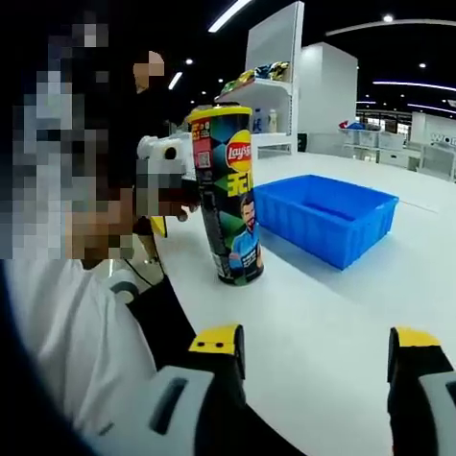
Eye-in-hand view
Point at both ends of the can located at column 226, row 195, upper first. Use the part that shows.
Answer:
column 220, row 106 and column 244, row 284
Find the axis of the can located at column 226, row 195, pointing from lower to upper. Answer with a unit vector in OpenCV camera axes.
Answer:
(-0.18, -0.89, -0.43)
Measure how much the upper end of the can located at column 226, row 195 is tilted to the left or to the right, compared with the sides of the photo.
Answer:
Left by 8 degrees
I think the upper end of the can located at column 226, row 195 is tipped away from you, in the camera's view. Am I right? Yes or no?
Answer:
No
